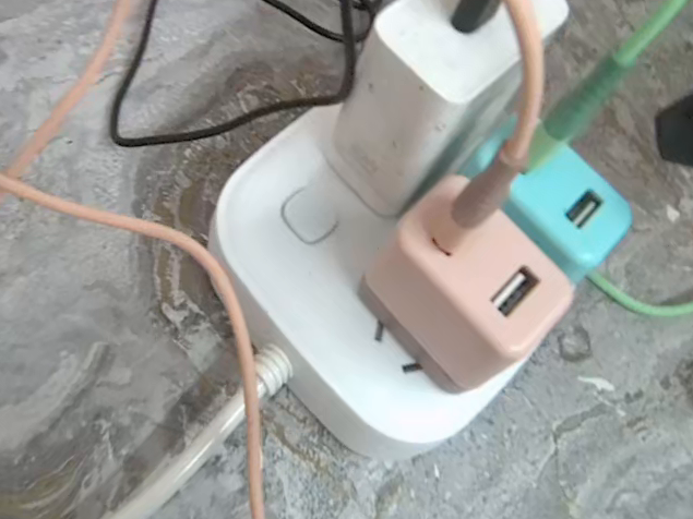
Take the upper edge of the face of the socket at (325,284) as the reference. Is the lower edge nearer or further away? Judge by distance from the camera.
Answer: nearer
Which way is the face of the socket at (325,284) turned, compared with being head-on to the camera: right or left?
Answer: right
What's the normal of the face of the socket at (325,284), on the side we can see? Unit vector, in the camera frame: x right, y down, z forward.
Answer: x=0.24, y=-0.38, z=-0.89
